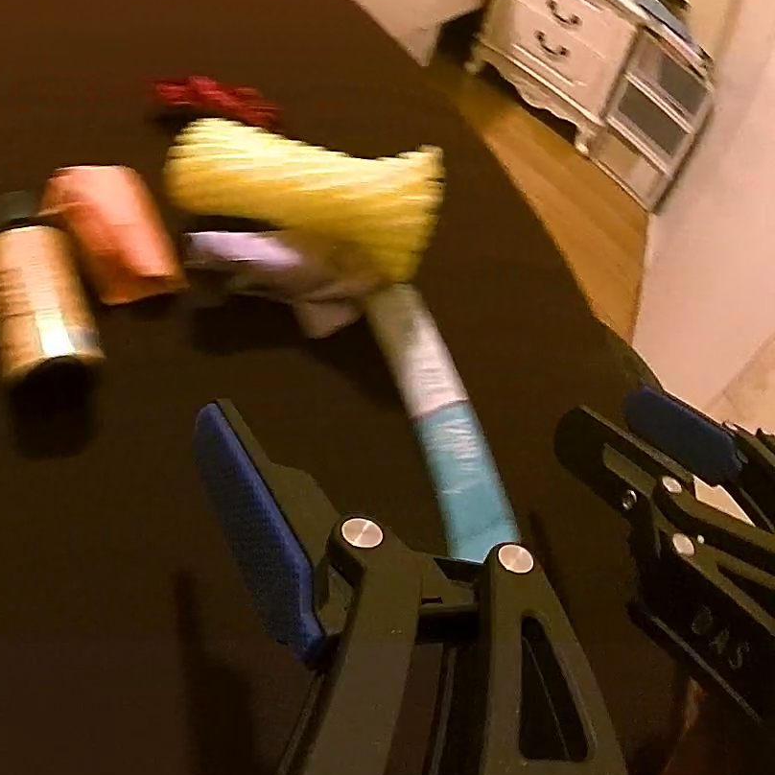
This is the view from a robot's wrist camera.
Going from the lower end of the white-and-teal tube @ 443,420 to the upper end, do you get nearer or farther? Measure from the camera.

Farther.

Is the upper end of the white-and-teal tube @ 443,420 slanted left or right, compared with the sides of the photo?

Left.

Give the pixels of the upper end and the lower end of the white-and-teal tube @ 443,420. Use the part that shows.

384,286 and 487,557

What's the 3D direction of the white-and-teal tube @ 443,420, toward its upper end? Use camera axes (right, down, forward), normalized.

(-0.40, -0.88, 0.25)

